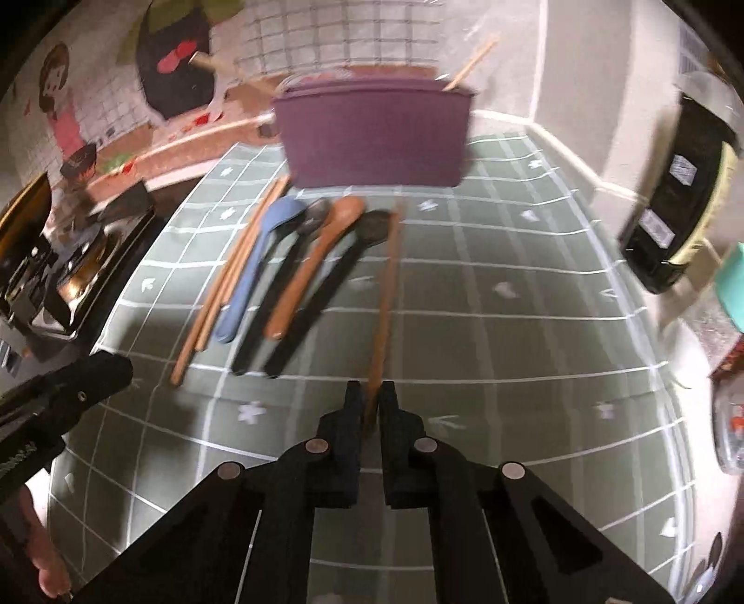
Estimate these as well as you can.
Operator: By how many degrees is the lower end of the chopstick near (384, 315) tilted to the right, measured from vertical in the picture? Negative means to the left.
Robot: -8
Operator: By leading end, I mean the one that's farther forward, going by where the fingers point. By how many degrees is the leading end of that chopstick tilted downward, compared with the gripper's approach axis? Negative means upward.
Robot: -38
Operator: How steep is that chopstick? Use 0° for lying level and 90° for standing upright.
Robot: 1°
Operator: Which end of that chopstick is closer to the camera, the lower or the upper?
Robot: the lower end
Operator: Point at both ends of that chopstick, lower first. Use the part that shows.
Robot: (366, 432) and (400, 198)
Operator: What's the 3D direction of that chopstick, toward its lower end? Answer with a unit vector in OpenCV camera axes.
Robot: x=-0.14, y=0.76, z=-0.63
